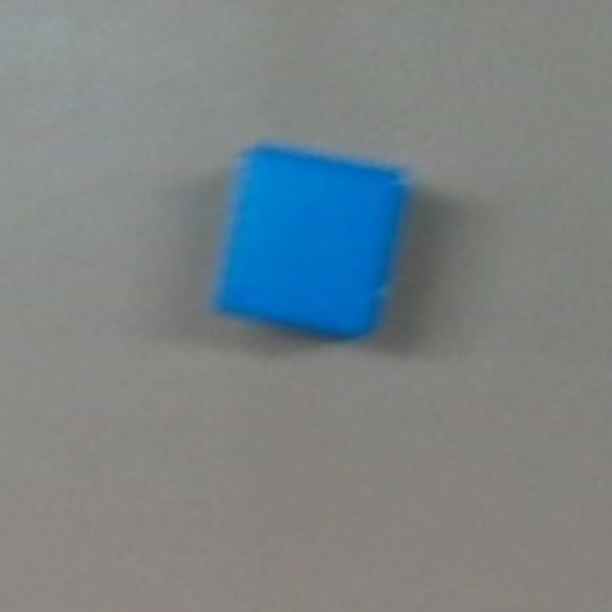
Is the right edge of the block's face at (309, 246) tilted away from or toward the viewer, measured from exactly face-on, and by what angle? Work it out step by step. Normal (right, down, forward): (-0.13, 0.03, -0.99)
Result: toward by 7°
